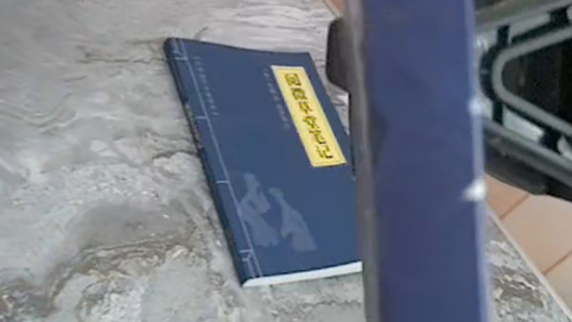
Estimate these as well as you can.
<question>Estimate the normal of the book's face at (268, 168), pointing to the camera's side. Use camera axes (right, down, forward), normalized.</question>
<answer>(0.52, -0.55, -0.65)</answer>
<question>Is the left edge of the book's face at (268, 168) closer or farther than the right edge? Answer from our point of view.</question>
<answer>closer</answer>
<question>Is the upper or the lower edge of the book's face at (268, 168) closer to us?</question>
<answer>lower</answer>
